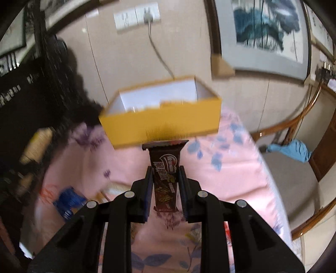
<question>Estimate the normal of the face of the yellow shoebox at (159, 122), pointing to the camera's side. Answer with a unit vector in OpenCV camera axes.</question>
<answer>[0.10, 0.65, -0.75]</answer>
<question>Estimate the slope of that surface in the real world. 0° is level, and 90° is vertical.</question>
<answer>89 degrees.</answer>
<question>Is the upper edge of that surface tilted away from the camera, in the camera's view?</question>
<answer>No.</answer>
